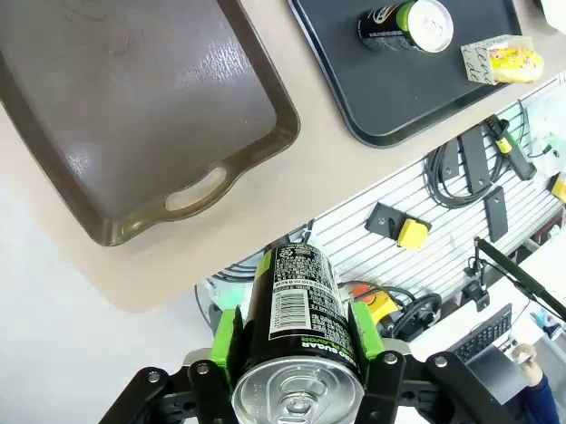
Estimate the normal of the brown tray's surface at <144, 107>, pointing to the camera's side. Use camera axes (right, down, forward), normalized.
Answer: [0.19, 0.43, -0.88]
